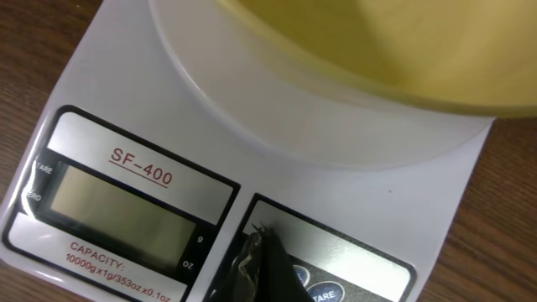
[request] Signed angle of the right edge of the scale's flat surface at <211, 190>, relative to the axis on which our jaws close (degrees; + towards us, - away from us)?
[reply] -2
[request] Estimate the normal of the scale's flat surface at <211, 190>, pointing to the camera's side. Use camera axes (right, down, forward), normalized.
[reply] x=0.04, y=0.03, z=-1.00
